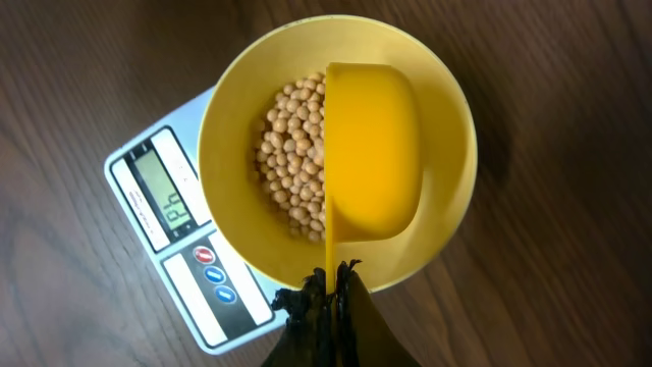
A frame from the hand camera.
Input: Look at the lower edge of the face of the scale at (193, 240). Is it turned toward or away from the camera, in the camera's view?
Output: Away from the camera.
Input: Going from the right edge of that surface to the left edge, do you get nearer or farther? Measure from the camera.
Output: Farther.
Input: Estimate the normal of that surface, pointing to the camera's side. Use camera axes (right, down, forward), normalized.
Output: x=-0.16, y=0.09, z=-0.98
